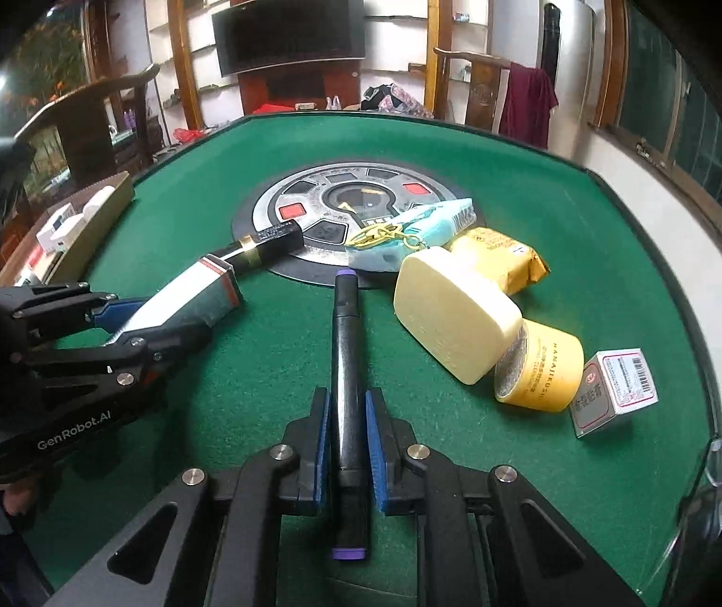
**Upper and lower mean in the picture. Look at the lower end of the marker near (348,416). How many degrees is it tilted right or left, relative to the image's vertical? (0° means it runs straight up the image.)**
0 deg

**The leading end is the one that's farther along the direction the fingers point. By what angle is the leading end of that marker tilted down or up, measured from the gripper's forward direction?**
37 deg up

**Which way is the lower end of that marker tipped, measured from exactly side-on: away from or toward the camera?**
Toward the camera

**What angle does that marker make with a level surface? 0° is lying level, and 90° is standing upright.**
1 deg

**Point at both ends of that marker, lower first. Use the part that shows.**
(349,560) and (347,270)

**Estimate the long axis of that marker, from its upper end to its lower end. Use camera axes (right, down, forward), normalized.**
[0.04, 0.74, -0.67]

